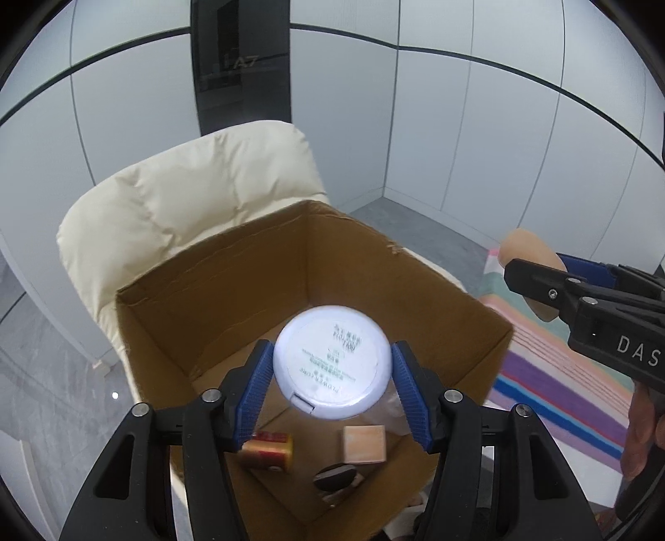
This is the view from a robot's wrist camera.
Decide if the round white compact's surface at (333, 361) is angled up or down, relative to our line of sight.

Up

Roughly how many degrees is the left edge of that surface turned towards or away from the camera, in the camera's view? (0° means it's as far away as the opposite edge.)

2 degrees towards

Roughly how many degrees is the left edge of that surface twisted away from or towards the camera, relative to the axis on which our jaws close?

1 degree towards

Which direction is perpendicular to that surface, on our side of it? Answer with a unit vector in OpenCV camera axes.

(0.04, -0.57, -0.82)

